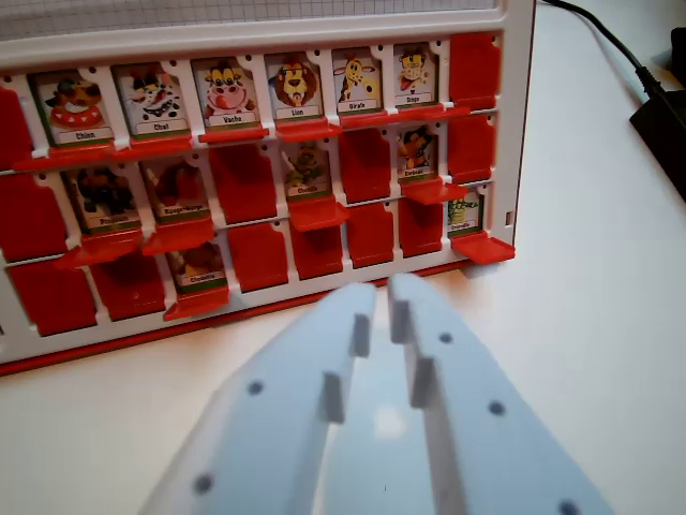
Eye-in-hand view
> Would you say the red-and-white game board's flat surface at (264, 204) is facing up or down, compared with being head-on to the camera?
Down
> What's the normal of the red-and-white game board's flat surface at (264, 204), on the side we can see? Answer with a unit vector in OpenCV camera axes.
x=0.27, y=0.32, z=-0.91
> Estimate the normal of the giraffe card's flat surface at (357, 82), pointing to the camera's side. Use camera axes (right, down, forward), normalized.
x=0.28, y=0.42, z=-0.86
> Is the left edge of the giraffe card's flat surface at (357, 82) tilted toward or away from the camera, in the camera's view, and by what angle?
18° toward
